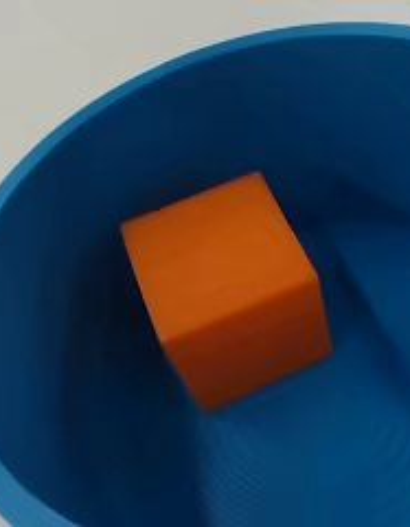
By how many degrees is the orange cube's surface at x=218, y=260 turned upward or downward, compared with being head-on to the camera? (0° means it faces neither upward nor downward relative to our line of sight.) Up by 35 degrees.
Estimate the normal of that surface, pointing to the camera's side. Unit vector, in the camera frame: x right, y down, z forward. [-0.22, -0.56, -0.80]
